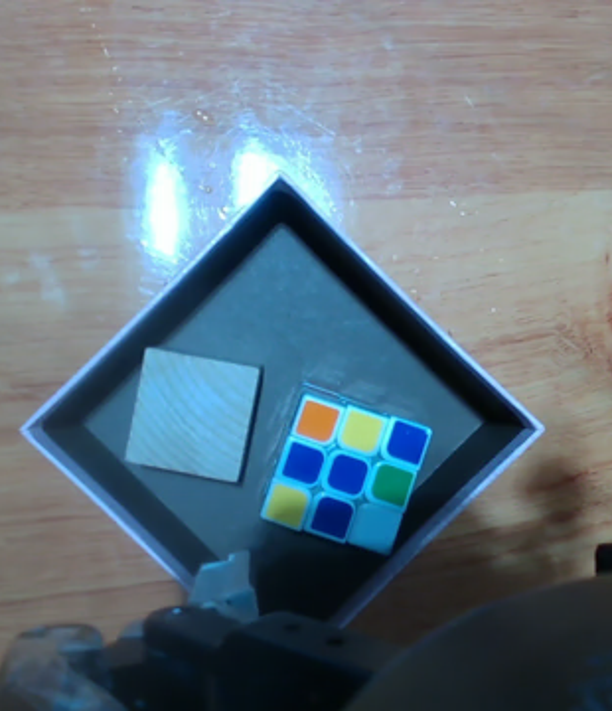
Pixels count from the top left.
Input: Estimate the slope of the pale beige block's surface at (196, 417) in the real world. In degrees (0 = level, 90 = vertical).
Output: 0 degrees.
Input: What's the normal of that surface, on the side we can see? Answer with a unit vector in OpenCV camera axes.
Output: [0.05, 0.02, -1.00]
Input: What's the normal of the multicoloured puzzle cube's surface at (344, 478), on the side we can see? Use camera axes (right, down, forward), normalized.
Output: [0.04, 0.02, -1.00]
